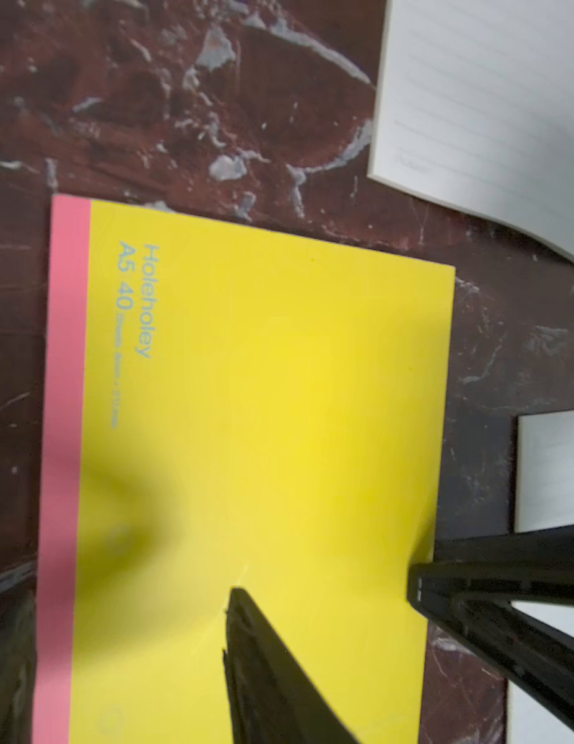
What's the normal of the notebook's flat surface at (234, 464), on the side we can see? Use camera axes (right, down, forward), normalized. x=0.68, y=0.03, z=-0.74
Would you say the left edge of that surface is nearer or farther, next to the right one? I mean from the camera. nearer
